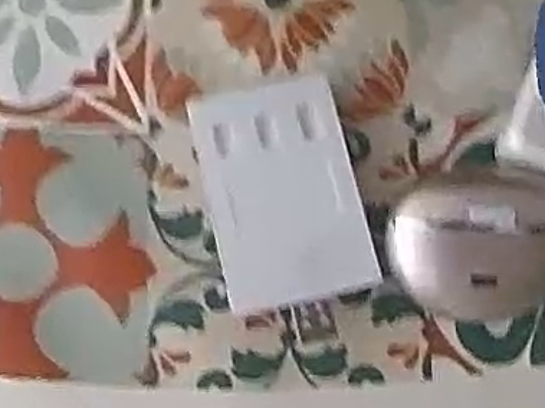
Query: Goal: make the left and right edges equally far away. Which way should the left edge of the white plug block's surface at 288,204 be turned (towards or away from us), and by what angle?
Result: turn it 2 degrees towards us
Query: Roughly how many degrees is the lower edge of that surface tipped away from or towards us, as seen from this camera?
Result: 6 degrees towards
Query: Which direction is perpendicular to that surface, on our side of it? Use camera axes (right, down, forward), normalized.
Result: (-0.05, -0.11, -0.99)
